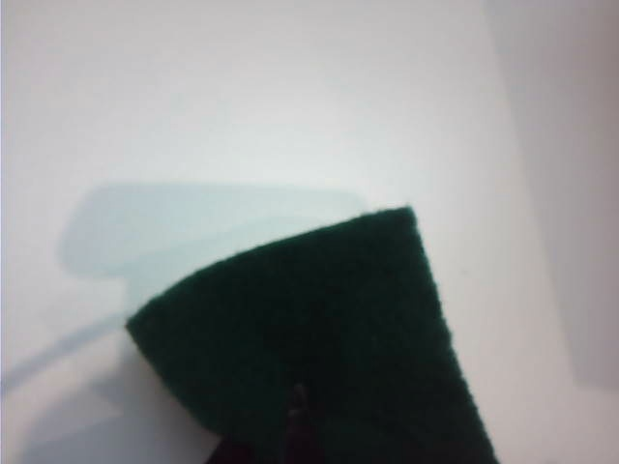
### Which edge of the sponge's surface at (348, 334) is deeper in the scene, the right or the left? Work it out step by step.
Normal (right, down, forward): (0.27, -0.12, -0.95)
Result: right

